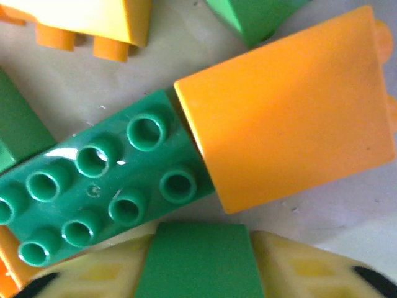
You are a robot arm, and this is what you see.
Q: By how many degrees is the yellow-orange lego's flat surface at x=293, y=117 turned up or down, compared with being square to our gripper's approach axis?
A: up by 9 deg
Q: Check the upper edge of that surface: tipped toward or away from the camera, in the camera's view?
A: toward the camera
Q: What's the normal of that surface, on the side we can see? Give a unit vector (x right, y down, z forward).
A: x=-0.05, y=0.28, z=-0.96
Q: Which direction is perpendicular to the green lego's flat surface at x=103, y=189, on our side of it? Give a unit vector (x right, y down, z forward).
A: x=-0.04, y=0.27, z=-0.96
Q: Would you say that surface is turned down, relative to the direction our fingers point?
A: no
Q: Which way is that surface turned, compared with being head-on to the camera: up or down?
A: down
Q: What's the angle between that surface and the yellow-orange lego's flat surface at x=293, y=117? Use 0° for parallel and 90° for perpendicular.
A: 1 deg
